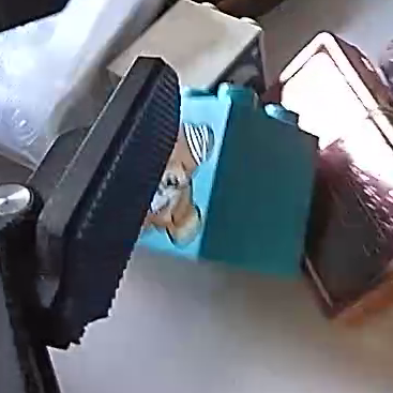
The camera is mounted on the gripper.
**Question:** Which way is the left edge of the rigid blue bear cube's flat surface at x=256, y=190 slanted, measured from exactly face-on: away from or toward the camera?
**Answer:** toward

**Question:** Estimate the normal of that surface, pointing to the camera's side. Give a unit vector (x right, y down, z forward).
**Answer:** x=0.55, y=0.12, z=-0.83

